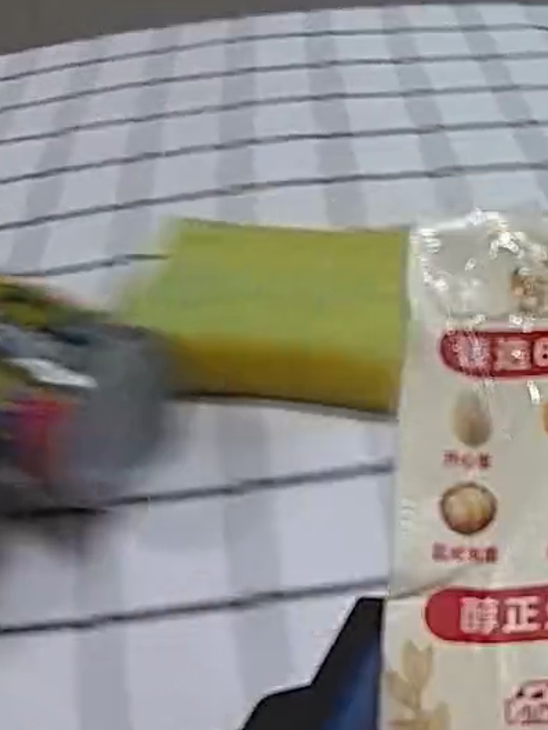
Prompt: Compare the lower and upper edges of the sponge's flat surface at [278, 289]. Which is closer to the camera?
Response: lower

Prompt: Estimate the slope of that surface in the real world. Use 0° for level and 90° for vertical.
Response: 2 deg

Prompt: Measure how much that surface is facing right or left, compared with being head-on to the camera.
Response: 9 deg left

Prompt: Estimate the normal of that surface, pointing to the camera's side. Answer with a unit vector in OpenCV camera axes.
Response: (-0.13, -0.67, -0.73)

